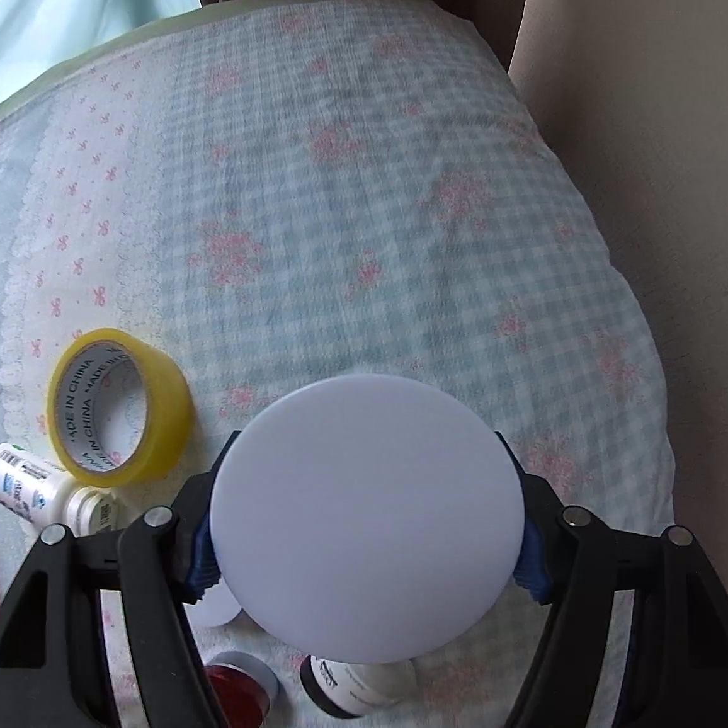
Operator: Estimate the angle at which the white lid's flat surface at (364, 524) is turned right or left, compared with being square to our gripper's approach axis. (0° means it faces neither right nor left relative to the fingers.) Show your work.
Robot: Normal (right, down, forward): x=0.02, y=-0.30, z=-0.95
Fingers: x=0.00, y=-0.31, z=0.95
Result: 1 degree right.
